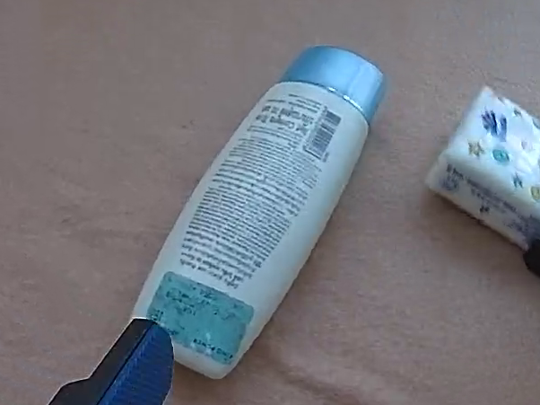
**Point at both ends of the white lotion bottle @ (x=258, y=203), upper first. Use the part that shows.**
(x=345, y=47) and (x=177, y=361)

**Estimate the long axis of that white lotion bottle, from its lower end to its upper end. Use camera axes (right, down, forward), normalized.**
(0.41, -0.78, 0.47)

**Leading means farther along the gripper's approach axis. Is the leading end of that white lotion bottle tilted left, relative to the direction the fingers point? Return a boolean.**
false

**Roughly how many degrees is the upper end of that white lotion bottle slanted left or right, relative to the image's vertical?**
28° right

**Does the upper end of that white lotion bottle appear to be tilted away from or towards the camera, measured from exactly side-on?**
away

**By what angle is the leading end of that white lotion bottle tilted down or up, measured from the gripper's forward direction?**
38° up

